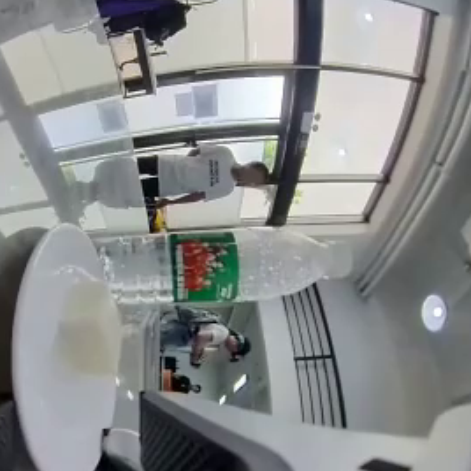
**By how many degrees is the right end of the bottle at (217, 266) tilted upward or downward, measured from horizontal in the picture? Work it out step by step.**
Ends: right (351, 260); left (98, 270)
Result: 2 deg up

